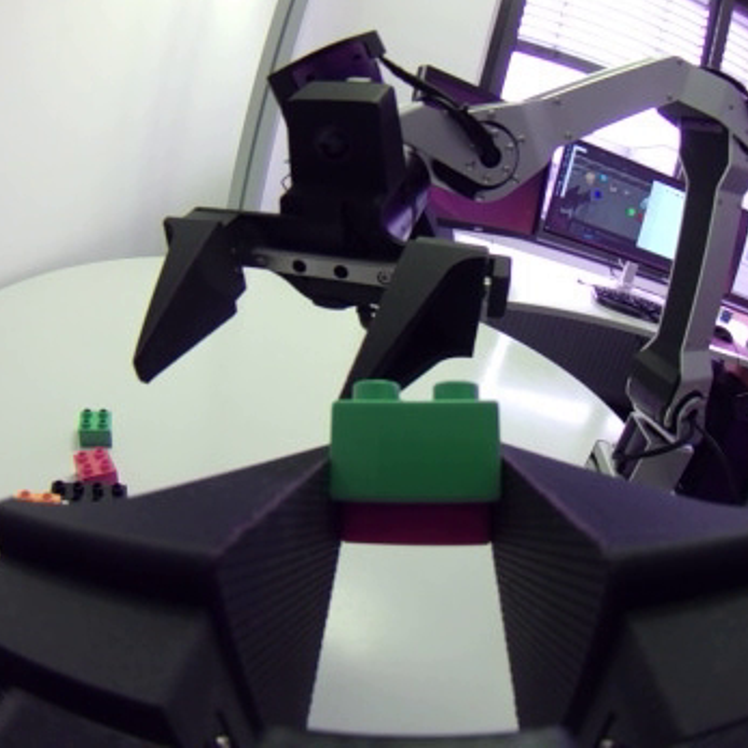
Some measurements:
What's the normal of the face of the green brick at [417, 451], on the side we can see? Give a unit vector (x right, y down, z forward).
[-0.08, -0.16, -0.98]
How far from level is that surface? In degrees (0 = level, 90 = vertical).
56 degrees
